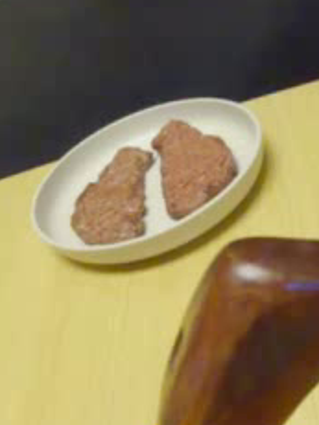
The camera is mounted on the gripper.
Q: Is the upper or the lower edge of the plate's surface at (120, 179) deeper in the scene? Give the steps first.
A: Normal (right, down, forward): (-0.43, -0.68, -0.59)
Result: the upper edge
